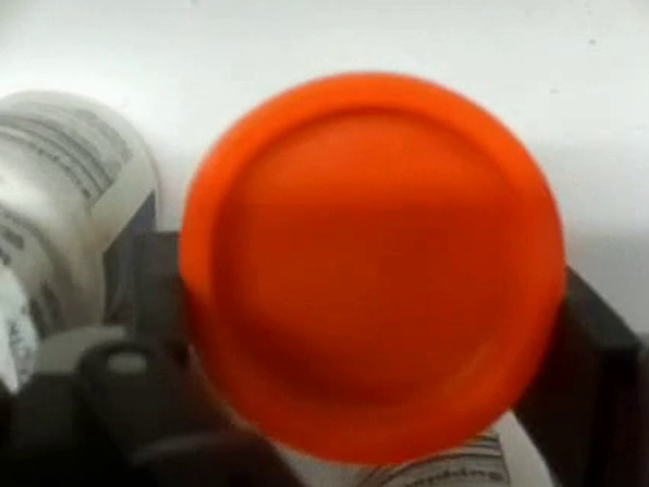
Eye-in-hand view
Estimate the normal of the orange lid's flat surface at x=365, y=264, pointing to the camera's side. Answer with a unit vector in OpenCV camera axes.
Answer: (0.00, 0.14, -0.99)
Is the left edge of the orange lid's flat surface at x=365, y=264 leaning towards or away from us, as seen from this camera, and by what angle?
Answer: 2 degrees towards.
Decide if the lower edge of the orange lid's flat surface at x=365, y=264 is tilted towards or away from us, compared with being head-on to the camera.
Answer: Away.
